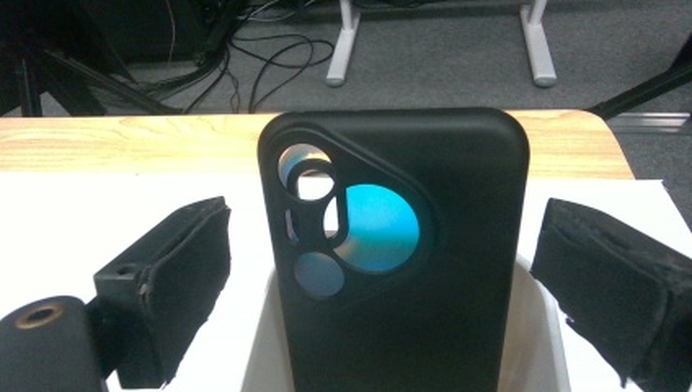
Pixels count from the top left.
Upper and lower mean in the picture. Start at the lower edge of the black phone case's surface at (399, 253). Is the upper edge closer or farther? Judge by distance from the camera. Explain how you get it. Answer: Normal (right, down, forward): x=-0.11, y=0.32, z=-0.94
Result: Closer.
